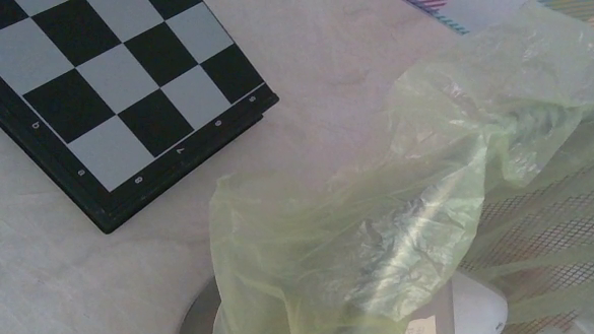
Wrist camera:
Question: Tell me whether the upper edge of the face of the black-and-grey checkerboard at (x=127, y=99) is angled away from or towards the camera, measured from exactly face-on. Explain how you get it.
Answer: Normal (right, down, forward): x=0.43, y=-0.27, z=-0.86
Result: Away

